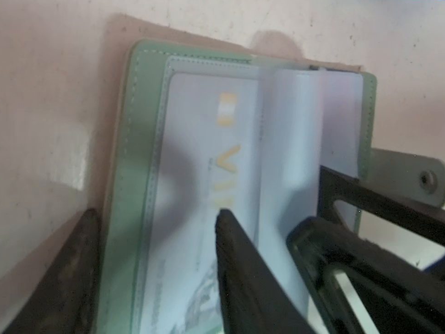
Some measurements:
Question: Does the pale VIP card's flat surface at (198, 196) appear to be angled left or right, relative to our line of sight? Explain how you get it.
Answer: Normal (right, down, forward): [0.66, 0.34, -0.67]
Result: right

